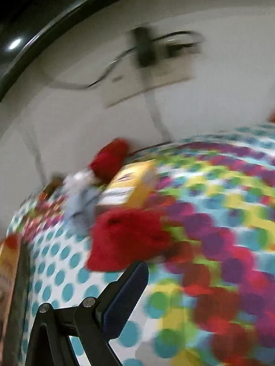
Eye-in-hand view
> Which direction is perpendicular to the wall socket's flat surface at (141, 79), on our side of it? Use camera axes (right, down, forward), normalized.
(-0.22, 0.62, -0.75)
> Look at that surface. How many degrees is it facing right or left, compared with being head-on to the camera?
16° left
